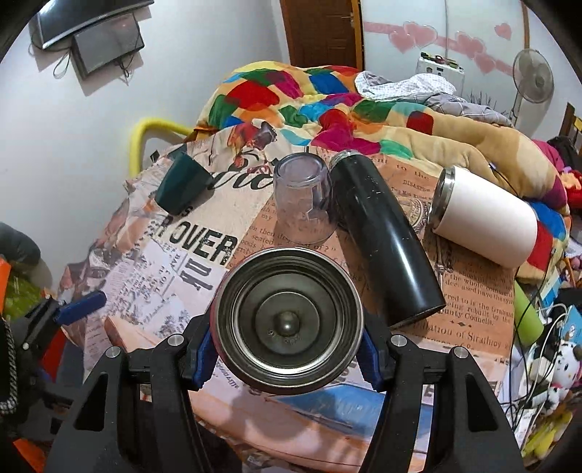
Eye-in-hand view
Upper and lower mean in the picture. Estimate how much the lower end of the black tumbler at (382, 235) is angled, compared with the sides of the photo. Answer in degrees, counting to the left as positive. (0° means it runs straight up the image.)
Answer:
-25
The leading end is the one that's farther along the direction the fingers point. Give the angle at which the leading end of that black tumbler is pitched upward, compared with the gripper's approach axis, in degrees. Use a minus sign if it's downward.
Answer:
40
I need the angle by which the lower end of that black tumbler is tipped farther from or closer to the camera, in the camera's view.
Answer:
Closer to the camera by 33 deg.
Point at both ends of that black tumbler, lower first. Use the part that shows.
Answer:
(417, 321) and (337, 153)
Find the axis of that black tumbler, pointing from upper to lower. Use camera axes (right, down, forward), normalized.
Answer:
x=0.18, y=0.79, z=-0.58
